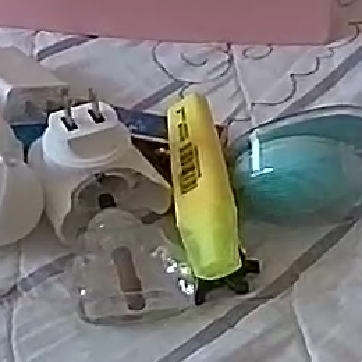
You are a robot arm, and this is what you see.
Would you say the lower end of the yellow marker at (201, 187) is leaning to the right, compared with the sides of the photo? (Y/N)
Y
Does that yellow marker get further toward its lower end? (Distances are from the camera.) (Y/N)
N
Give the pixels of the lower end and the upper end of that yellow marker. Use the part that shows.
(217, 283) and (186, 89)
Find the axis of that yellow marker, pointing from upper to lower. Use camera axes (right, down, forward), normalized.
(0.09, 0.77, -0.63)
